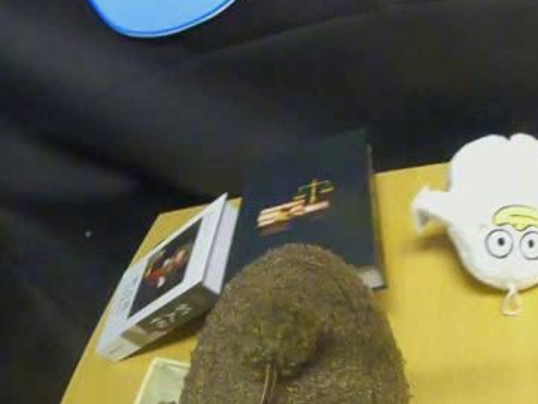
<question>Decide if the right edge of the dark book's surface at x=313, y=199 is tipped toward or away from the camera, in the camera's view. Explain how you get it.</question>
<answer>Normal (right, down, forward): [-0.43, -0.74, -0.53]
Result: toward</answer>
